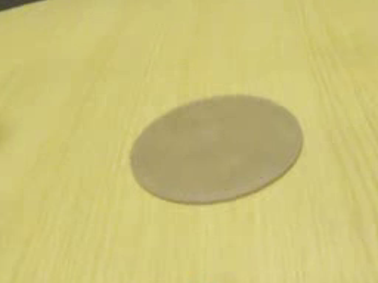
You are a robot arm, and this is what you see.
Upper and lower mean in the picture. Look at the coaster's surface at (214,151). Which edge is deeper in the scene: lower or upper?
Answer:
Upper.
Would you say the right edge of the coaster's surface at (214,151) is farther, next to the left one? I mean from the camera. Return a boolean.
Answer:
False
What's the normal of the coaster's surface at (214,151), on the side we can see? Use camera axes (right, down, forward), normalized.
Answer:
(-0.21, -0.79, -0.58)
